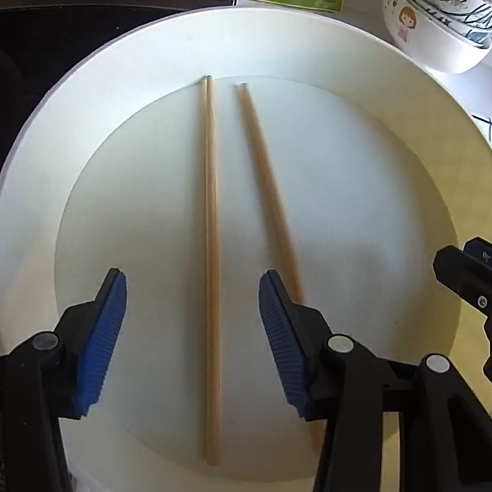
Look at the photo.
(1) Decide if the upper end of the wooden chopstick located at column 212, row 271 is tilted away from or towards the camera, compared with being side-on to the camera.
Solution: Away
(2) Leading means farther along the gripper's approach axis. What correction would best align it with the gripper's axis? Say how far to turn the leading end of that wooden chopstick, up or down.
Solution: Turn it down by 48°
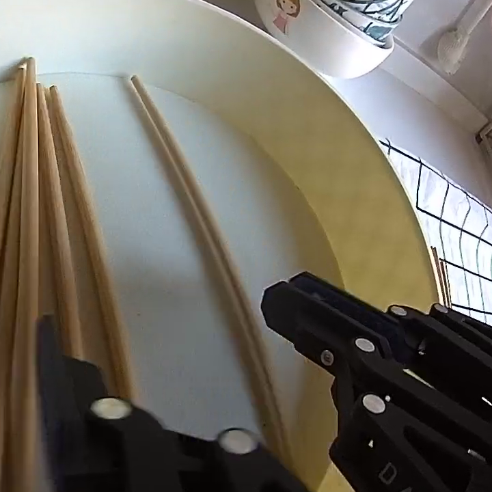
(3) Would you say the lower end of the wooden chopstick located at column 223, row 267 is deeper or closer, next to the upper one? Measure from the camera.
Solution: Closer
